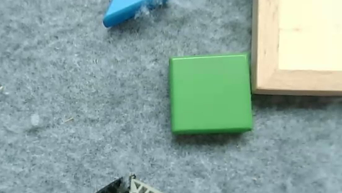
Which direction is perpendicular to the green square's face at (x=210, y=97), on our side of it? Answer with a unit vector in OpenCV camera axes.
(0.03, -0.23, -0.97)
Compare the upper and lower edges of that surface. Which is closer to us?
the lower edge
